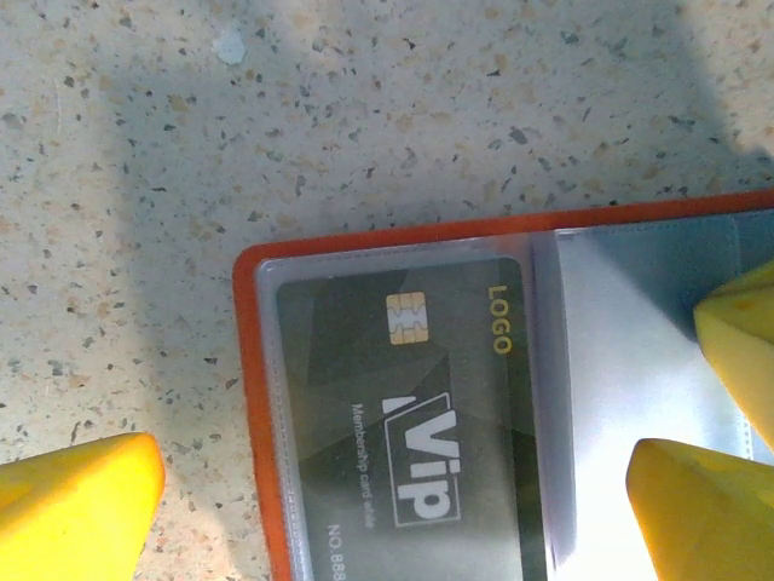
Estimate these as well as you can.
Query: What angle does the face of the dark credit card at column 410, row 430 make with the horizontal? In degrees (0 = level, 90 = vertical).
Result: 4 degrees
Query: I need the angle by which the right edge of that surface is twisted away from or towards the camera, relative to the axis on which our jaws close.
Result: towards by 1 degree
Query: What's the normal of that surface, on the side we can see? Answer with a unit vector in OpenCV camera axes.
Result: [-0.03, 0.02, -1.00]
